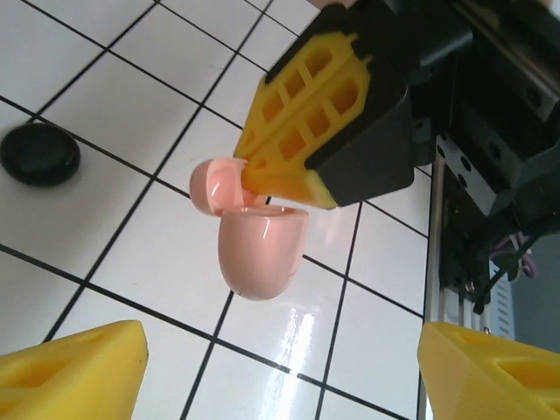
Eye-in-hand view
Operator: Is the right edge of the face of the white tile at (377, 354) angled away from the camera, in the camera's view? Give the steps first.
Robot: Normal (right, down, forward): x=0.43, y=-0.41, z=-0.81
Result: Yes.
